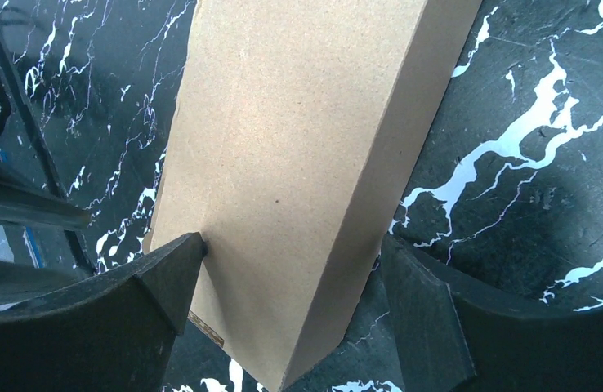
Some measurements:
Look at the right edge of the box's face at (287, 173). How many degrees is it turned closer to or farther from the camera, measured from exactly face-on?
34° closer to the camera
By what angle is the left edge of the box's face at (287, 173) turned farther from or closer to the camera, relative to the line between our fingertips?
32° farther from the camera
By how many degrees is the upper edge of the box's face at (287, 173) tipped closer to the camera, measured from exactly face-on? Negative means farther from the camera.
1
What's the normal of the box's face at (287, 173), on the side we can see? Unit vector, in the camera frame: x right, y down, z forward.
(-0.53, 0.06, -0.85)
